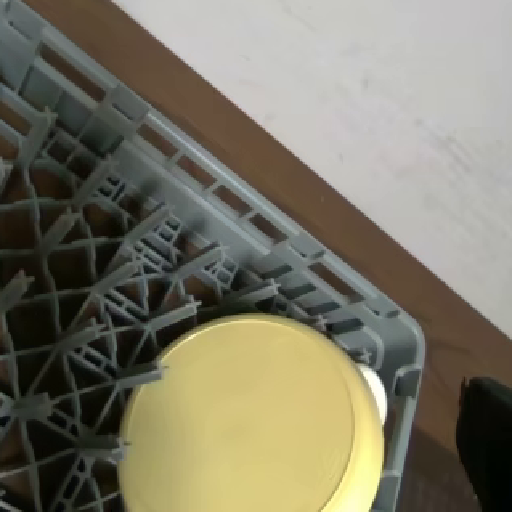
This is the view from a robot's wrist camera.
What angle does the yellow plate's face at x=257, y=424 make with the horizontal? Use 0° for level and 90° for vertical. 50°
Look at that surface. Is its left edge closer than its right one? no
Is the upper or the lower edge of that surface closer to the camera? the lower edge
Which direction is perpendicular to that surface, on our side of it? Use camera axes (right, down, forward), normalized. (-0.21, -0.61, -0.76)
